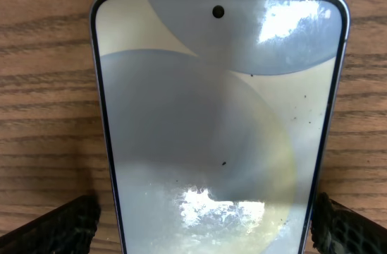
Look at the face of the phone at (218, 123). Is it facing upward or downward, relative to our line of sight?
downward
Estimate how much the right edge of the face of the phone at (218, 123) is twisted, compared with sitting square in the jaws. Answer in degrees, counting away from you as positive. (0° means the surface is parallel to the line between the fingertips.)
-1
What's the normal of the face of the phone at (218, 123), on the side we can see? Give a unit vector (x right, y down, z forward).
x=-0.07, y=0.32, z=-0.94
